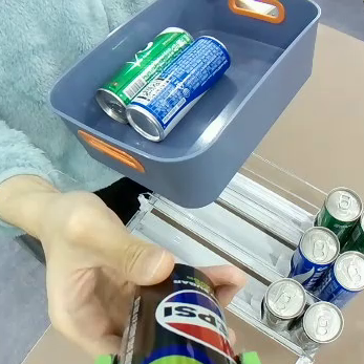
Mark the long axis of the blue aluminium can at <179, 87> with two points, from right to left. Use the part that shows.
<223, 45> and <135, 130>
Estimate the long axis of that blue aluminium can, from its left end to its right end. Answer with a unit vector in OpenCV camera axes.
x=0.60, y=-0.72, z=0.35
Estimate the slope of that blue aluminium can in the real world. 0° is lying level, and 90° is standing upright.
1°
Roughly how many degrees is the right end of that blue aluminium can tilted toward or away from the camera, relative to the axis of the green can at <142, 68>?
0°
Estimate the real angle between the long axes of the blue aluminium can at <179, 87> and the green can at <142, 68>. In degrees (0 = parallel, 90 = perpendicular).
2°
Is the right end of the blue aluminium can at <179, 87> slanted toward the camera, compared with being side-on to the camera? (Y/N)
N
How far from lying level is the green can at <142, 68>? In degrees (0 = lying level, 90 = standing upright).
1°
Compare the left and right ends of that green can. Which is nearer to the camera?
left
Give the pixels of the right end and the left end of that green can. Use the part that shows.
<184, 29> and <102, 109>
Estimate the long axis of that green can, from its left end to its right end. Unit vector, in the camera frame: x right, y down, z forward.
x=0.57, y=-0.74, z=0.35
